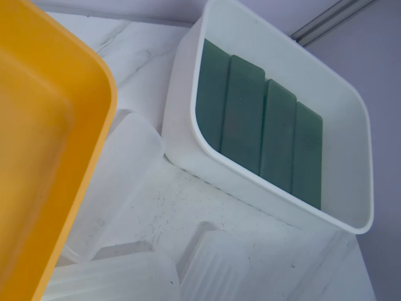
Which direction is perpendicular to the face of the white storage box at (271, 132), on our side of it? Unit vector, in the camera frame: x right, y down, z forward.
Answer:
(0.73, -0.33, -0.59)
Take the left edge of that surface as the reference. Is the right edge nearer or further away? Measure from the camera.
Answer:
further away
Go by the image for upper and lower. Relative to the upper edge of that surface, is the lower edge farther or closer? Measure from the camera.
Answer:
closer
